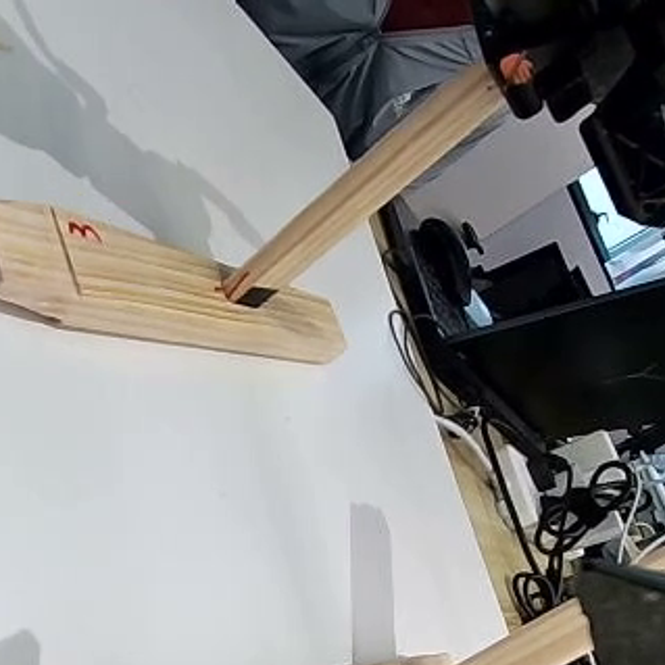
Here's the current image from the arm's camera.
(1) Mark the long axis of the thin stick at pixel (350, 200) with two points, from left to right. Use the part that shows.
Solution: (231, 302) and (493, 78)
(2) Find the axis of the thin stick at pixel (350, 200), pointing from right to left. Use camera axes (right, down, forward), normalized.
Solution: x=-0.79, y=0.54, z=0.29
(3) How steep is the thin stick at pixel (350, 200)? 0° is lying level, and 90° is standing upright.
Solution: 87 deg
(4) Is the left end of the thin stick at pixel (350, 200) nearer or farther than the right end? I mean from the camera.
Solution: Farther
